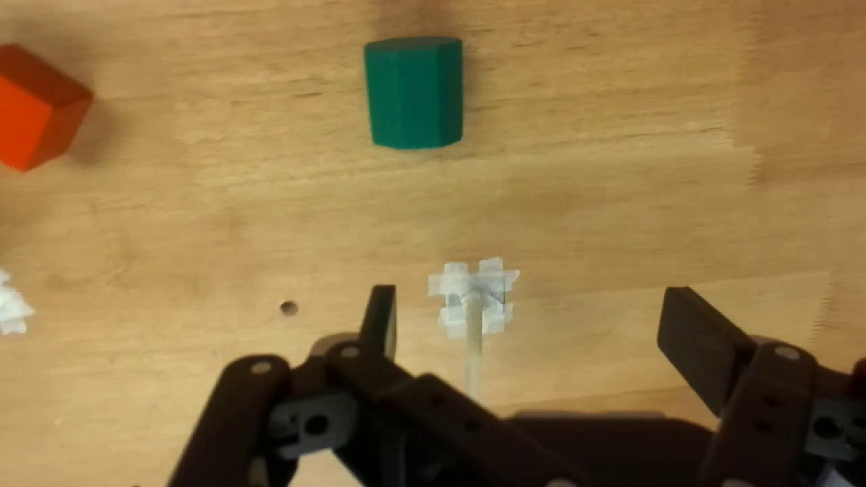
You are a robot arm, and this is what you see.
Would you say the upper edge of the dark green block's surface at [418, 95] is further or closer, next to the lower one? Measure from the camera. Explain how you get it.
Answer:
Normal (right, down, forward): [0.10, 0.41, -0.90]
Result: Closer.
